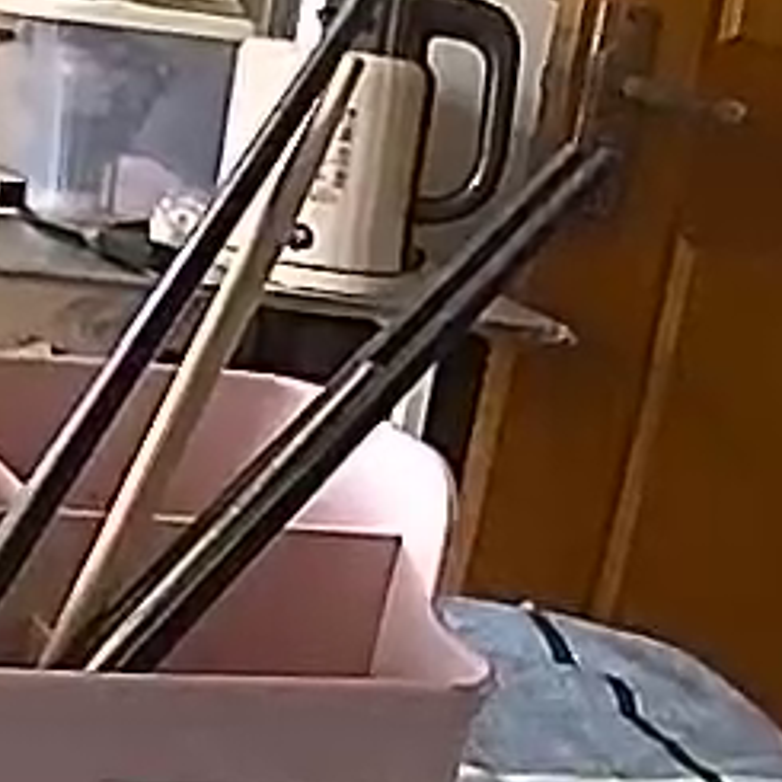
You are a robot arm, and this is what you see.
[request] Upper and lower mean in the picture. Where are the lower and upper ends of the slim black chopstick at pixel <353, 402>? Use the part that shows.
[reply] <98, 675> and <609, 133>
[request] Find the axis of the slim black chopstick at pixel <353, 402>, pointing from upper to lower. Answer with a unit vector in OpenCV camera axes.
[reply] x=-0.68, y=0.73, z=-0.06
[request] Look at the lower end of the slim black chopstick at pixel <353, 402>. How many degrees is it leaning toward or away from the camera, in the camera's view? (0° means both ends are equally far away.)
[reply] 3 degrees toward.
